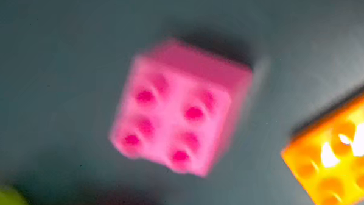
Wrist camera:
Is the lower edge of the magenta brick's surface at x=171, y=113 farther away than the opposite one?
yes
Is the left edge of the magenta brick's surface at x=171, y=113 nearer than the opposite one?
no
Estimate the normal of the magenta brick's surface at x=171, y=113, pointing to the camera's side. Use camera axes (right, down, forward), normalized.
[-0.50, 0.33, -0.80]
